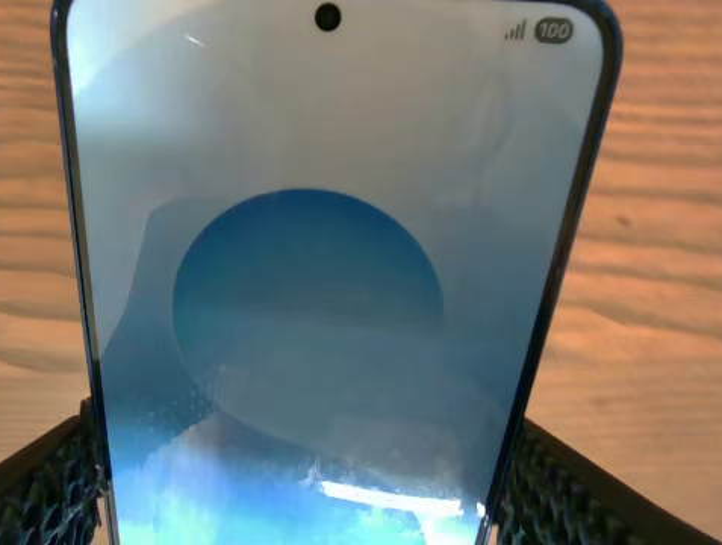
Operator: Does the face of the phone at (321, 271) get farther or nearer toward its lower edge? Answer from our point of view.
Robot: farther
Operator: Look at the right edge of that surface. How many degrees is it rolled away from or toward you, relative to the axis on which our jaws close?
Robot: toward me by 3°
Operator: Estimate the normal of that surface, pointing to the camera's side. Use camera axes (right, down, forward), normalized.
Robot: (0.06, 0.34, -0.94)
